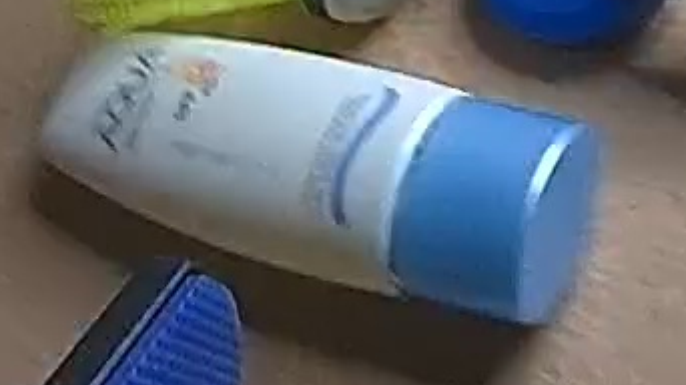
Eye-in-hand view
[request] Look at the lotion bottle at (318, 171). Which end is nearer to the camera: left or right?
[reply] right
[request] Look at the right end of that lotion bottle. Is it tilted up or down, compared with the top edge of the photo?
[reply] down
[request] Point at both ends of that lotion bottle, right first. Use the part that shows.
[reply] (593, 239) and (48, 90)
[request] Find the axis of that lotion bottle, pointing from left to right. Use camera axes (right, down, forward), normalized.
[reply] x=0.80, y=0.20, z=-0.57
